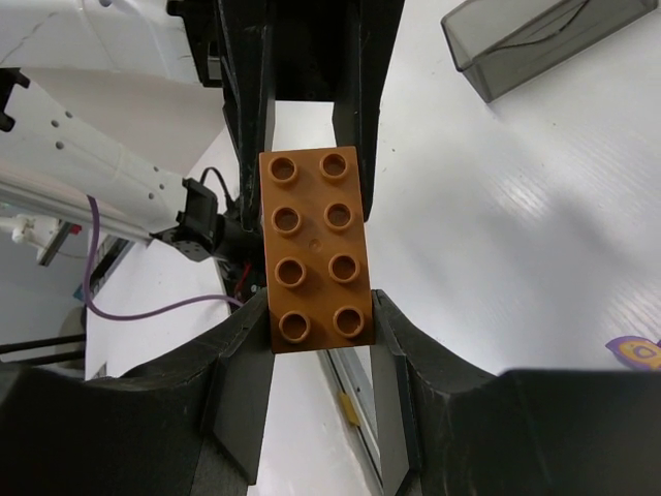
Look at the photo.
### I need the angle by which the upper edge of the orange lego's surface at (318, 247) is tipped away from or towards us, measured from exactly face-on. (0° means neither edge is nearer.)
9 deg away.

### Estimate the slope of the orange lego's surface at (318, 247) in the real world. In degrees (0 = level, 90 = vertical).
44 deg.

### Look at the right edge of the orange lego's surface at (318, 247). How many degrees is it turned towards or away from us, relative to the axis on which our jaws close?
3 deg away.

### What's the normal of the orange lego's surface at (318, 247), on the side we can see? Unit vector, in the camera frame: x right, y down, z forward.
[0.02, -0.16, -0.99]

